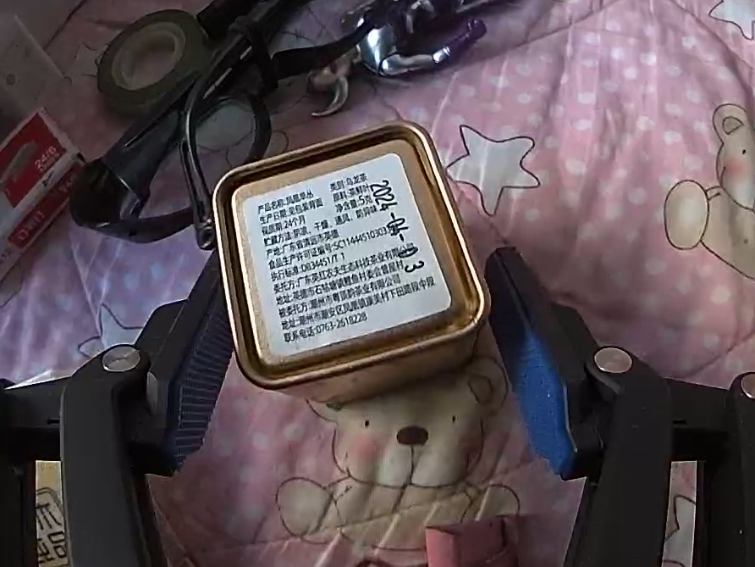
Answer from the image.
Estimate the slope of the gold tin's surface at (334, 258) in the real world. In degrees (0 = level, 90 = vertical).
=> 2 degrees
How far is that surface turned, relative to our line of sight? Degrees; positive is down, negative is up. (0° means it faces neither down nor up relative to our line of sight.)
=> -17
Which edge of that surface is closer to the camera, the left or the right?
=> right
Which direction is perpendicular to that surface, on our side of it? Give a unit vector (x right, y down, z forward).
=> [-0.12, -0.24, -0.96]
